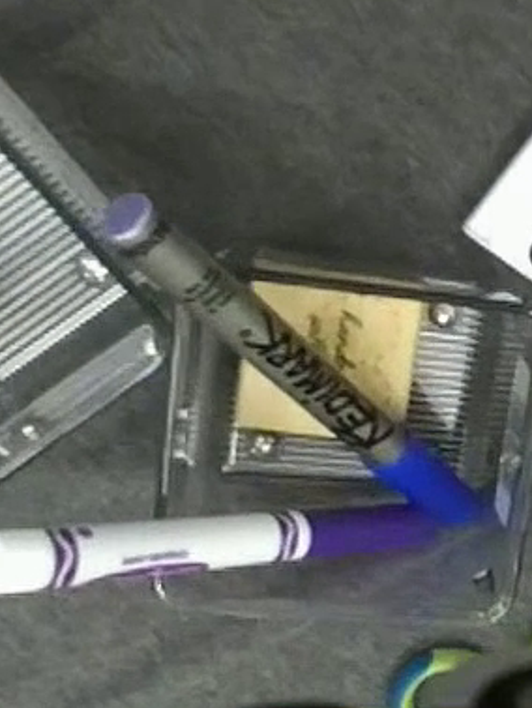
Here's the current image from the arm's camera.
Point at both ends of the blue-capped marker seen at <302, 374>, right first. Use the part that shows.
<479, 529> and <108, 203>
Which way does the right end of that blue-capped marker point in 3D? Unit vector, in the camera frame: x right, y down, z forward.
x=0.55, y=0.51, z=0.66
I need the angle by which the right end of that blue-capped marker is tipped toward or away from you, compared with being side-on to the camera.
away by 44°
